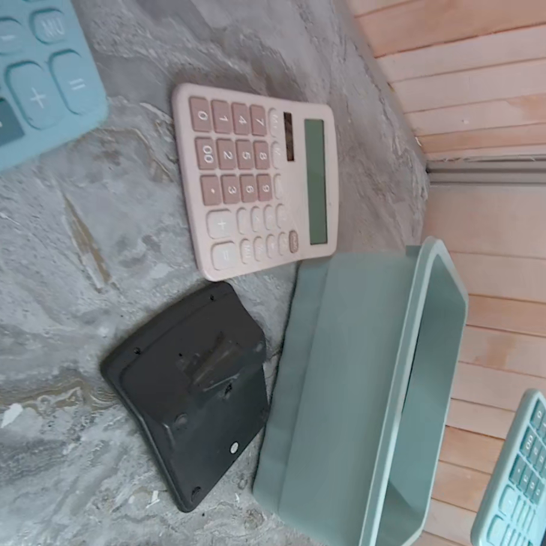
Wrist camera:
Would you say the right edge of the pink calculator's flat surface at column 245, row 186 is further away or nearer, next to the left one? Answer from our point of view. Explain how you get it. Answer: Normal (right, down, forward): (0.69, 0.11, -0.72)
Result: further away
